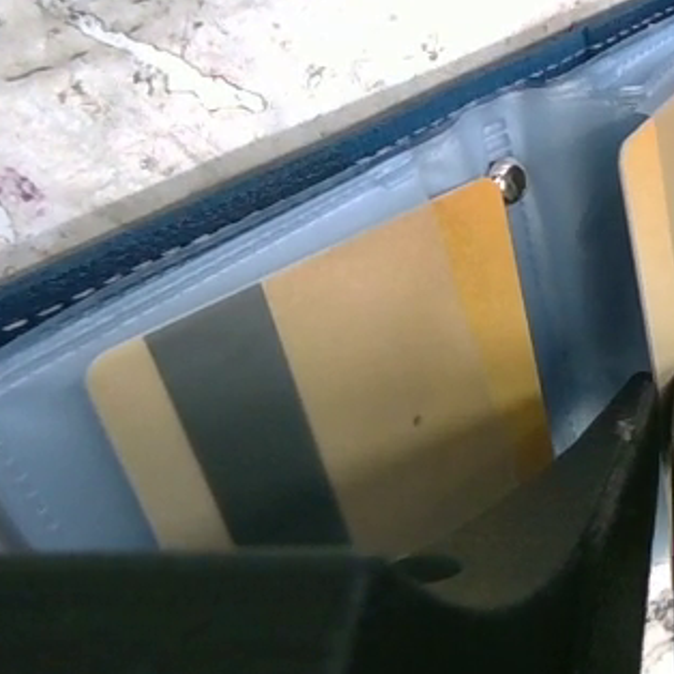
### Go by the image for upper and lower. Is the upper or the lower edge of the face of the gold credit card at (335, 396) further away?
lower

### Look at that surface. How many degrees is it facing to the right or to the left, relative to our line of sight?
34° right

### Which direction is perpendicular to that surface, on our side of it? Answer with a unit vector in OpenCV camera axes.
(0.54, 0.21, -0.81)

